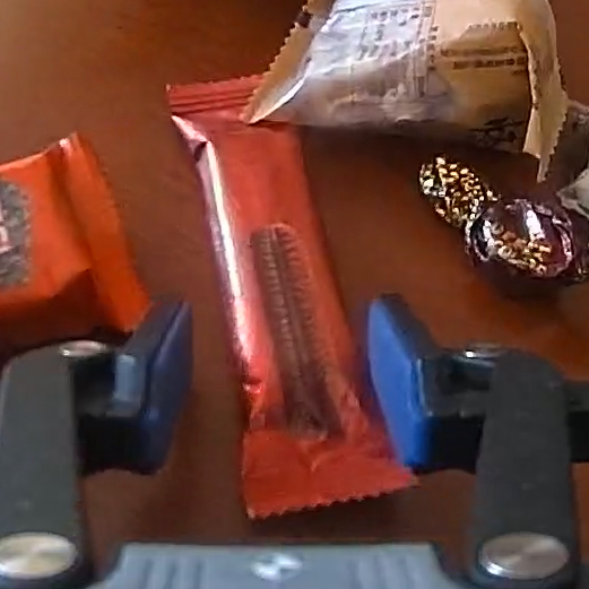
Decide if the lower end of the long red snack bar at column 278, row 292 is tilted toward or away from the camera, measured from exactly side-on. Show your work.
Ends: lower column 333, row 507; upper column 225, row 74
Axis, upper to lower (right, down, forward): [0.21, 0.82, -0.53]
Result: toward
